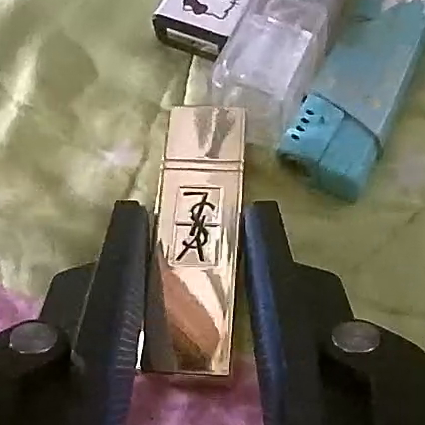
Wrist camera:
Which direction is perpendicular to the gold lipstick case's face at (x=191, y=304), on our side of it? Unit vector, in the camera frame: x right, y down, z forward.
x=-0.09, y=-0.28, z=-0.96

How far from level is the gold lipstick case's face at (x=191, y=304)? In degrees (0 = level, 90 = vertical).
6 degrees

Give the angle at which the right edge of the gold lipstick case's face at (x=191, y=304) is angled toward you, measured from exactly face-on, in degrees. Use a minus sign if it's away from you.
7

